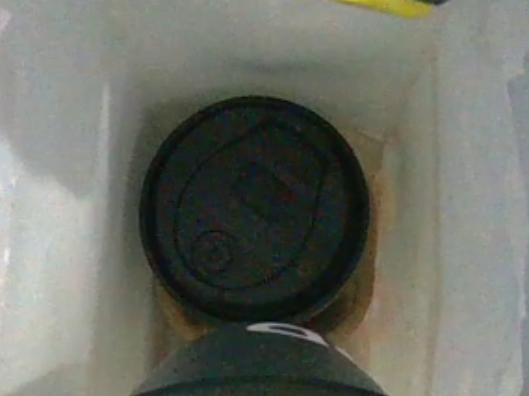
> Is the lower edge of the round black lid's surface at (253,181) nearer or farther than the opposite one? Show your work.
Normal (right, down, forward): (-0.03, -0.24, -0.97)
Result: Nearer
